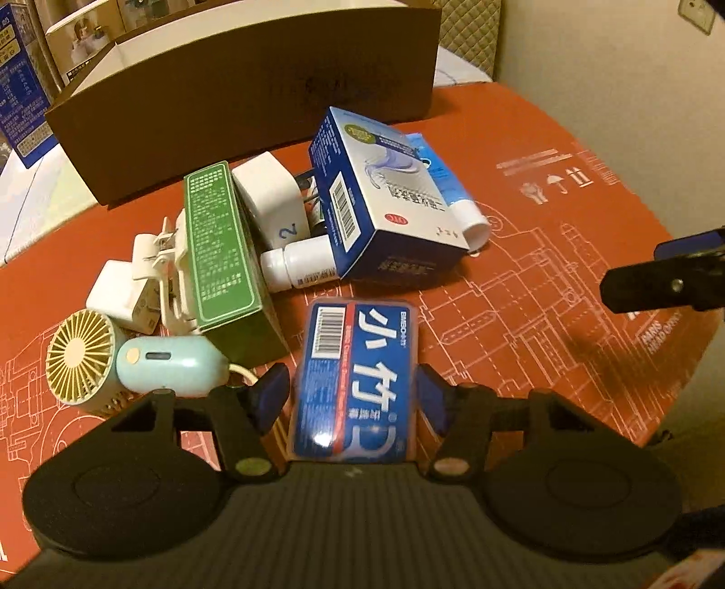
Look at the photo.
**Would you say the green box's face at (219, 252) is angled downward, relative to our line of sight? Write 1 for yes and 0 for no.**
0

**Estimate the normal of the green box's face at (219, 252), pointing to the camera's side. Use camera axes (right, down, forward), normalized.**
x=0.01, y=-0.50, z=-0.86

